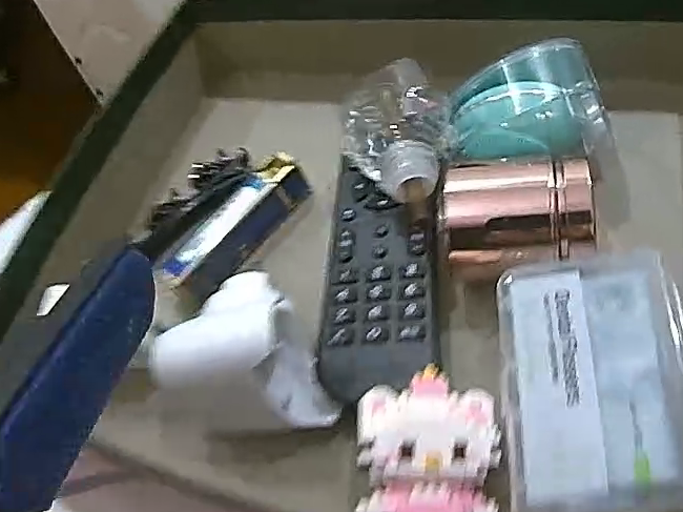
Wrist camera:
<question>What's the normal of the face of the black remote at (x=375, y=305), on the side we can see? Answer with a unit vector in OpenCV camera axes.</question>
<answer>[-0.31, -0.57, -0.76]</answer>
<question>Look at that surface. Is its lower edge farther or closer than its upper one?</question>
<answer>closer</answer>
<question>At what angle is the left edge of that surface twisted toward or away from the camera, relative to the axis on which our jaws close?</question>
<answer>14° away</answer>
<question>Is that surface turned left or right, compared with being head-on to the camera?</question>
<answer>left</answer>
